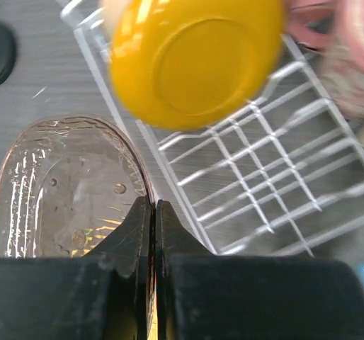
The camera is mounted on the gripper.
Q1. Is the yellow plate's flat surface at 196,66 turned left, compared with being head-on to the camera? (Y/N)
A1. N

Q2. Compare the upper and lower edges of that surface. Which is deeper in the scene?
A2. The lower edge

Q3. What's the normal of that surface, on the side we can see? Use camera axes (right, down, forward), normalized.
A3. (0.25, 0.72, -0.64)

